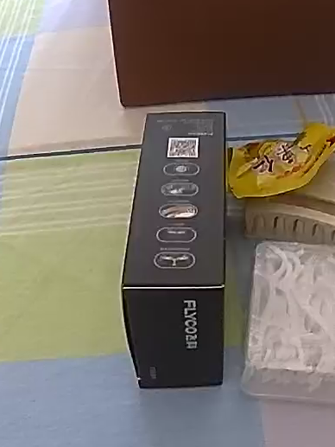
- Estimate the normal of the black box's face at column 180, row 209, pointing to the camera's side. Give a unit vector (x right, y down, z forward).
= (-0.05, -0.71, -0.71)
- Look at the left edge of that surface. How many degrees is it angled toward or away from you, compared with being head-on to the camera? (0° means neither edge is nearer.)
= Away by 3°
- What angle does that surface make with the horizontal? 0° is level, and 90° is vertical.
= 2°
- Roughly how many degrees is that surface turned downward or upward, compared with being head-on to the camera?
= Up by 46°
